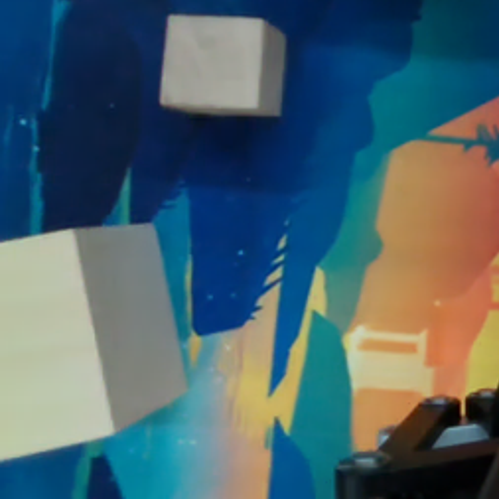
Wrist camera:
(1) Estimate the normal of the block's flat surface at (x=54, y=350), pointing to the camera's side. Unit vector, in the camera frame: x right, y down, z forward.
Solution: [-0.24, 0.06, -0.97]
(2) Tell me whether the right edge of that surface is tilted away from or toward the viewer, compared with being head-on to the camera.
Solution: Toward
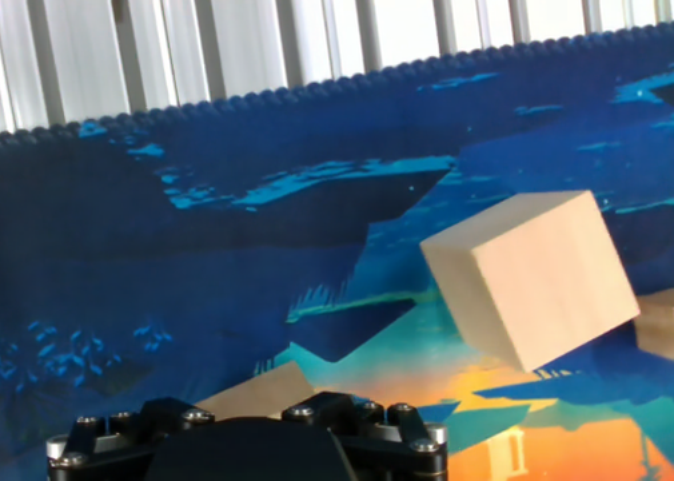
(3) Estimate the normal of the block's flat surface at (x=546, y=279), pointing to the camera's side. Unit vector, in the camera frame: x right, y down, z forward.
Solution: [0.22, 0.04, -0.97]
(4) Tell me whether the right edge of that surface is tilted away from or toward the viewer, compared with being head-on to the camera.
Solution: Away
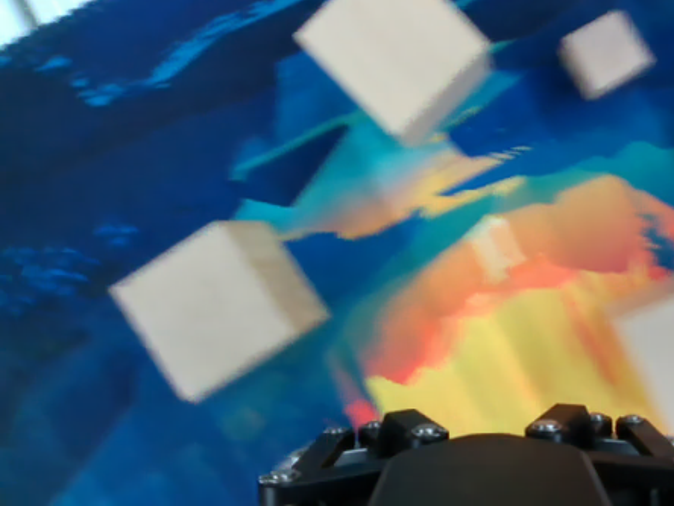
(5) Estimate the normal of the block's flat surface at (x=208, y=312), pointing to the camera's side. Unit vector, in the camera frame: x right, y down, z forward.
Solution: [-0.25, 0.04, -0.97]
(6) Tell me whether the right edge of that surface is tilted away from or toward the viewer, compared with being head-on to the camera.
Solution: Toward
